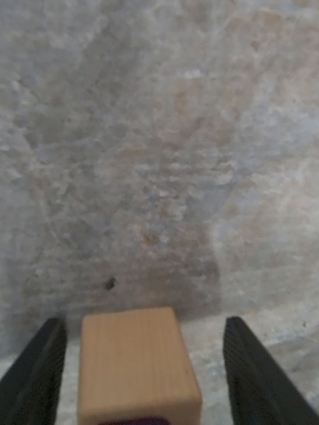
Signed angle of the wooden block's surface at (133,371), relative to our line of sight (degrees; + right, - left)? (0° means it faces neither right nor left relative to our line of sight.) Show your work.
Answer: Normal (right, down, forward): (-0.01, -0.89, -0.45)
Result: -3
